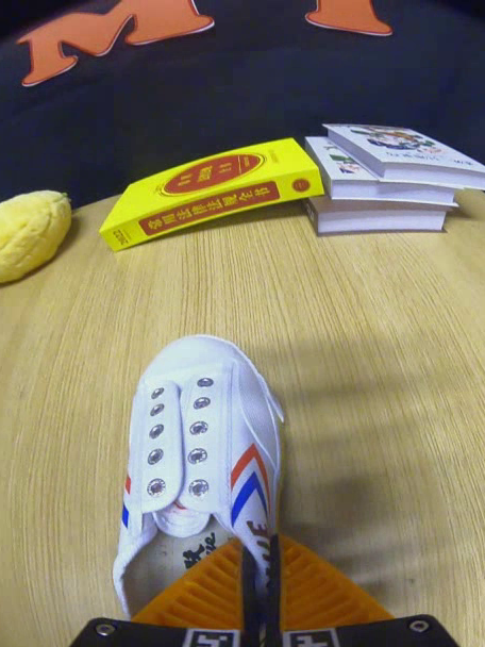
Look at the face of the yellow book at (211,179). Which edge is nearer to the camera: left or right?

The right edge

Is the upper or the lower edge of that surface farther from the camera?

The upper edge

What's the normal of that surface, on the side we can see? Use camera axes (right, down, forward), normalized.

(-0.29, -0.62, -0.73)

